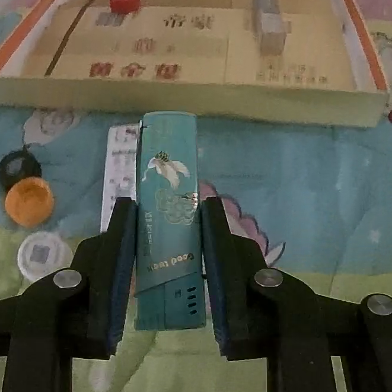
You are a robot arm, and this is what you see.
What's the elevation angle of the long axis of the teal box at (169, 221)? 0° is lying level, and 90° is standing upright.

10°

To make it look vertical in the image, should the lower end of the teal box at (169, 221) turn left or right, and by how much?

Turn it left by 1°

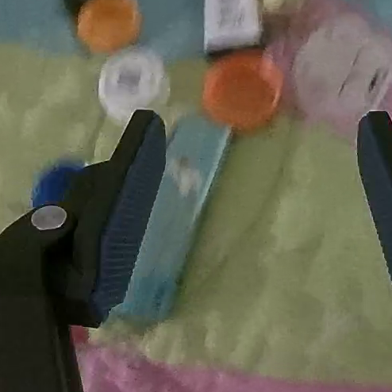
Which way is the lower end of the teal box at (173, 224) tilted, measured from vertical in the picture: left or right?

Left

